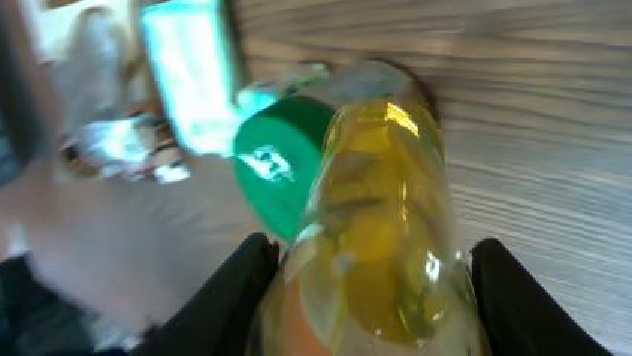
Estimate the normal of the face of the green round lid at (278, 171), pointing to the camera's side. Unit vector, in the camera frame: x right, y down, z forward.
(-0.64, 0.45, -0.62)
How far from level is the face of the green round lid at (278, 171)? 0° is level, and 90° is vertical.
1°
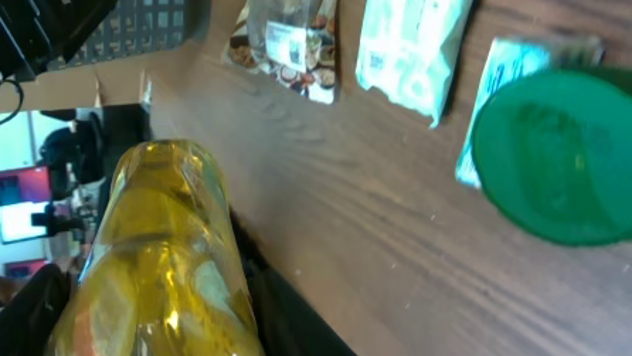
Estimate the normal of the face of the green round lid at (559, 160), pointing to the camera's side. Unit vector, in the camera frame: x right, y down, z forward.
(-0.82, 0.15, -0.56)
